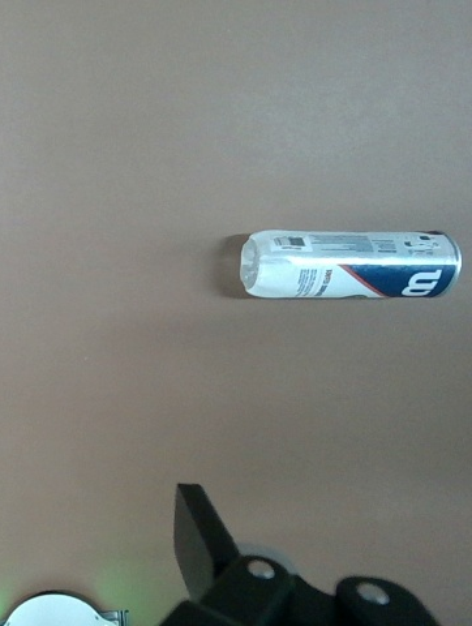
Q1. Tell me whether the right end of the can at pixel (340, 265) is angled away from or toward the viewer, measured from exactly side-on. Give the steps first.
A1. Ends: right (461, 261); left (240, 268)
Axis, left to right (right, down, forward): x=0.94, y=-0.03, z=0.33
Result: Away from the viewer.

